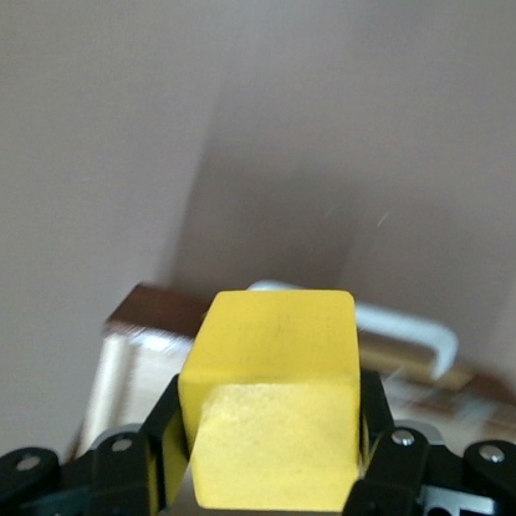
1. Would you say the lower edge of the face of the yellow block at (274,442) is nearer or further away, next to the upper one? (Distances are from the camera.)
Further away
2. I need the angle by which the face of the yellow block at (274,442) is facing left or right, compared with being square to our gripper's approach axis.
Left by 3°
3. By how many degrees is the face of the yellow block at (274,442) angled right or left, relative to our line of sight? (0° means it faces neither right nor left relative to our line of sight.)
Left by 8°
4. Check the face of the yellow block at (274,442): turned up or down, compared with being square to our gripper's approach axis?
Down
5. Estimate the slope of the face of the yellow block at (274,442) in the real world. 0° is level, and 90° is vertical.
6°
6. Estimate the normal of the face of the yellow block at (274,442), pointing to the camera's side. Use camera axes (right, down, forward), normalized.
x=-0.14, y=0.35, z=-0.93
